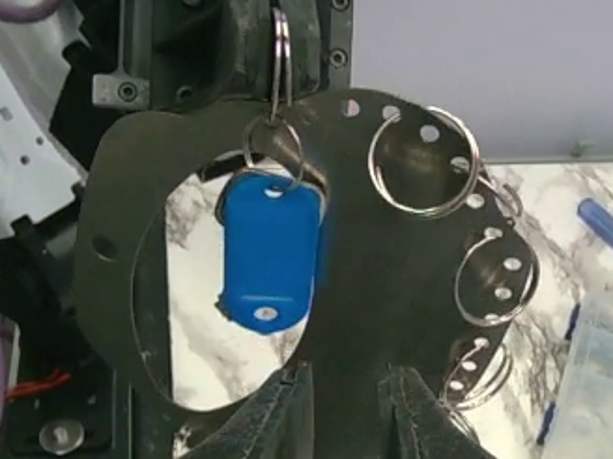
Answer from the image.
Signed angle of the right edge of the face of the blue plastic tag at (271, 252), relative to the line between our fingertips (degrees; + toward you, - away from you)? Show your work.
Normal (right, down, forward): [-0.08, 0.22, -0.97]
Line between the fingertips: [0.99, -0.02, -0.10]
Result: -1
